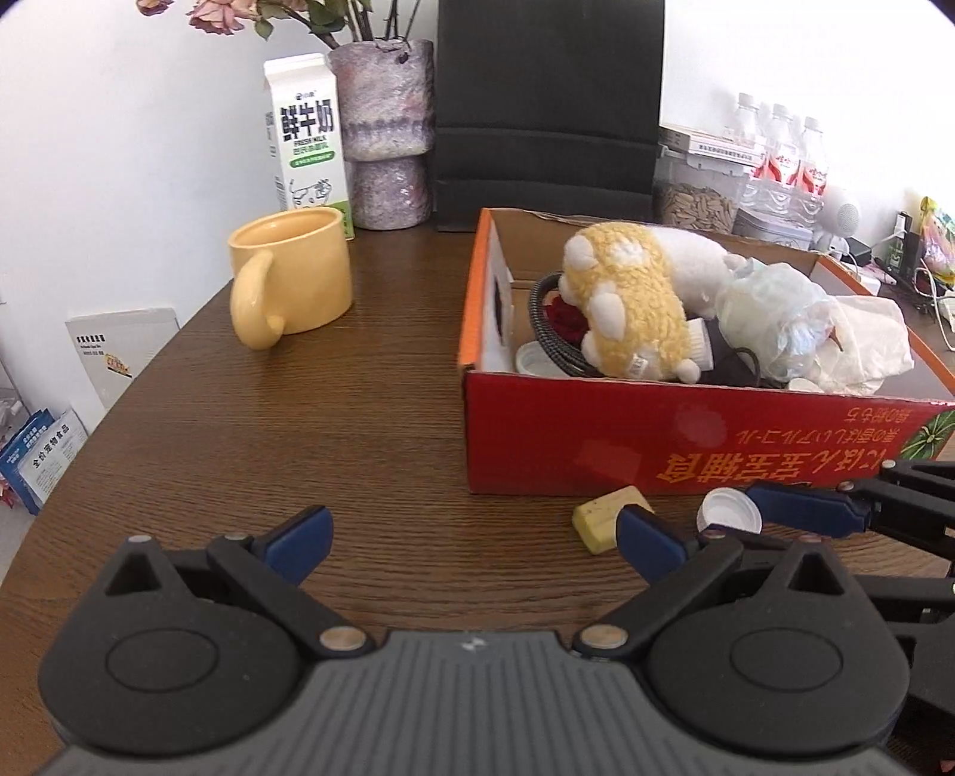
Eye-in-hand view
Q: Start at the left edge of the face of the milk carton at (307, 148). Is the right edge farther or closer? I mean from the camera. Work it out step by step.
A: Normal (right, down, forward): (0.55, 0.50, -0.67)
Result: Farther
